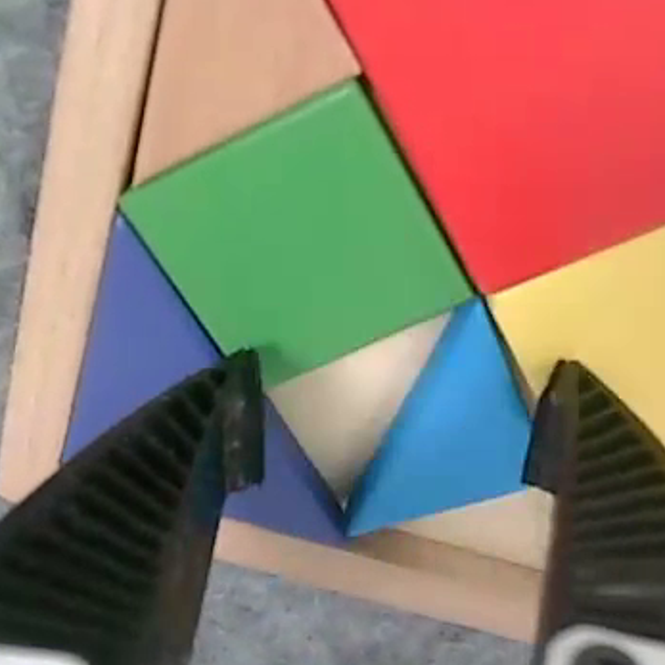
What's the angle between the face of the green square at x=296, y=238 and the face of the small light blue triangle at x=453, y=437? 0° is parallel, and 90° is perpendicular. 5°
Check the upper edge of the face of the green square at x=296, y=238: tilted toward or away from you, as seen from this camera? toward
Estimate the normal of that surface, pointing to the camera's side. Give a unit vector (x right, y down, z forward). [0.00, 0.57, -0.82]
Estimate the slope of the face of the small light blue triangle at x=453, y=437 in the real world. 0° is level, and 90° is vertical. 7°
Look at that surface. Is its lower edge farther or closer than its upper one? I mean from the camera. farther
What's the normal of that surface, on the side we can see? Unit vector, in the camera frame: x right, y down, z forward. [-0.07, 0.52, -0.85]
